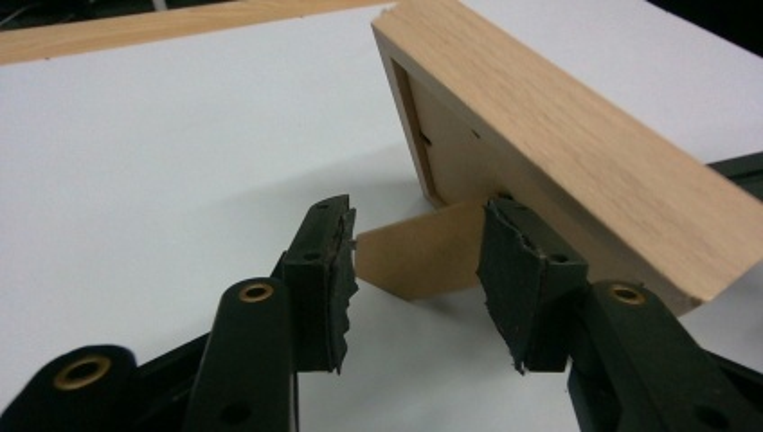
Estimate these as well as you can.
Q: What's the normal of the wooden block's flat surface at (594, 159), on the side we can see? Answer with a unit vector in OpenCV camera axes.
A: [-0.20, -0.44, -0.88]
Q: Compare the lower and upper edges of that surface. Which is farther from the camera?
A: upper
